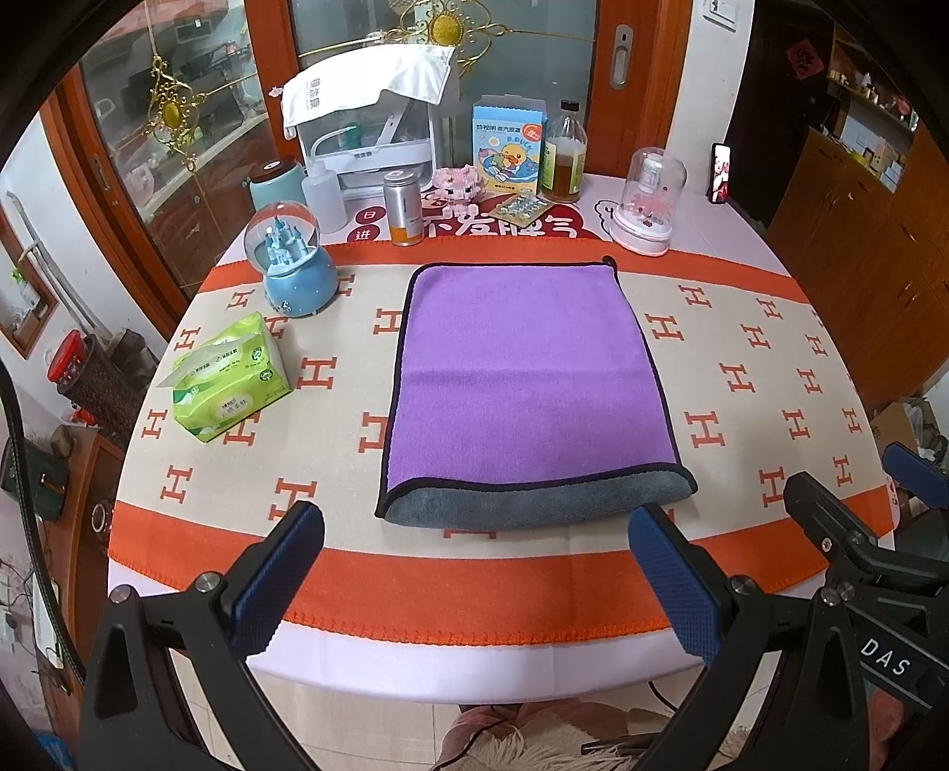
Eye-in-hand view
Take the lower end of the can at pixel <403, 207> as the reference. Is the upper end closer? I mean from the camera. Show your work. Ends: upper <398, 169>; lower <408, 245>
Axis, lower to upper (right, down, forward): [-0.02, -0.64, -0.77]
Result: Yes.
